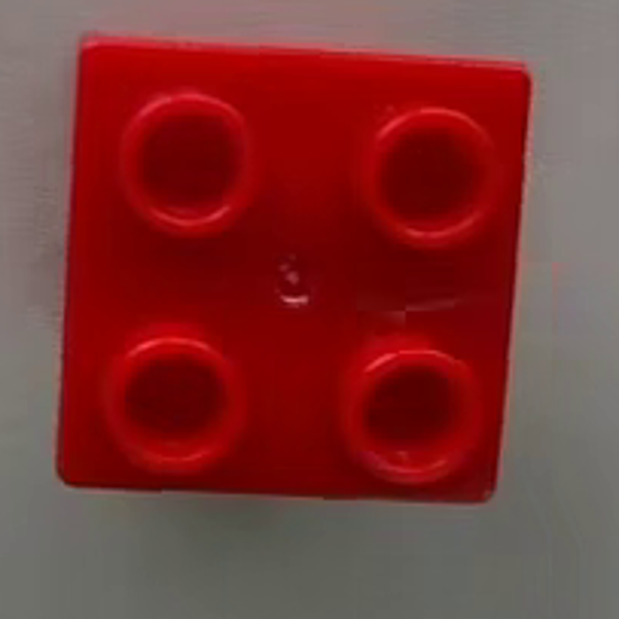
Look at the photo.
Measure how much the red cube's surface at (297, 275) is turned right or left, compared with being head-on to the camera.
9° right
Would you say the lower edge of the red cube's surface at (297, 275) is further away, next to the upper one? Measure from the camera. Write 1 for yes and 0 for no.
1
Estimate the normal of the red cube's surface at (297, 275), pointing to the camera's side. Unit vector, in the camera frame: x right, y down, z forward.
x=0.17, y=0.21, z=-0.96
